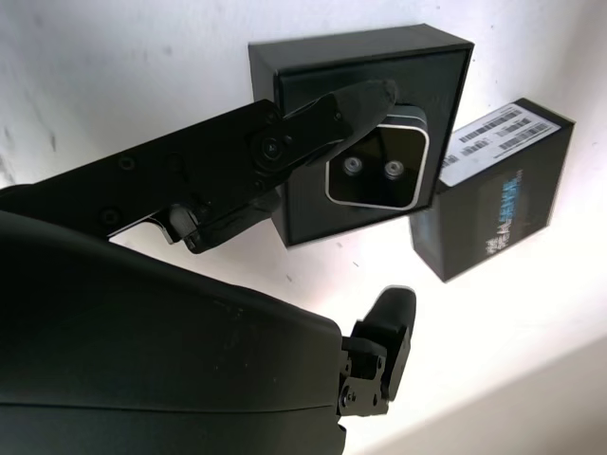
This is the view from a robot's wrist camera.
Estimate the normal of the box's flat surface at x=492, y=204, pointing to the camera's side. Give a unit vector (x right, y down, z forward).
(0.36, 0.59, -0.72)
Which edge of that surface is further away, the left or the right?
right
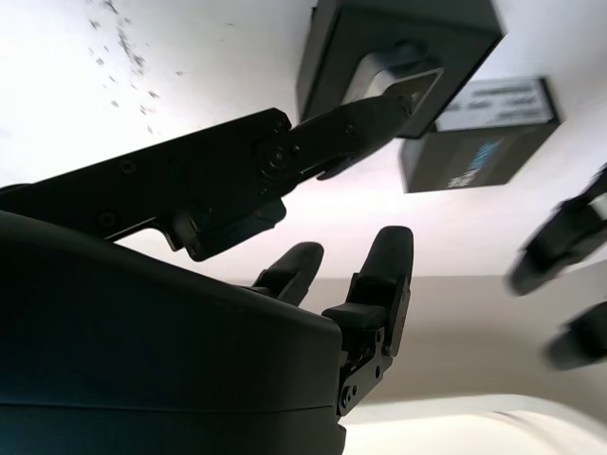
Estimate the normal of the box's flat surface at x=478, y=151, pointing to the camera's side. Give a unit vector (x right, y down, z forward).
(0.07, 0.91, -0.41)
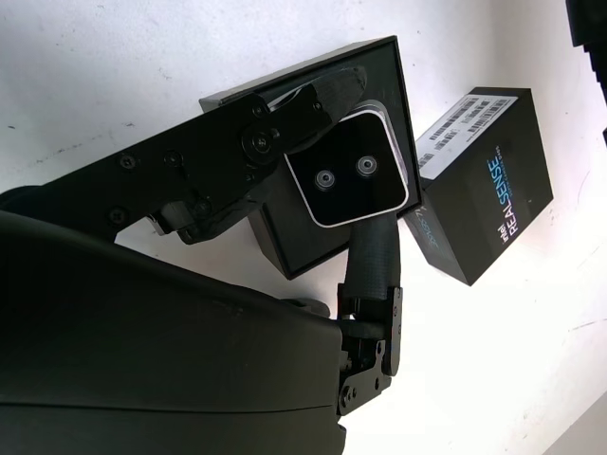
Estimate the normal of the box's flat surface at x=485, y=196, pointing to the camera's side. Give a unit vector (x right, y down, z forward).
(0.44, 0.31, -0.84)
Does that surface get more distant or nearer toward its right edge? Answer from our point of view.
more distant
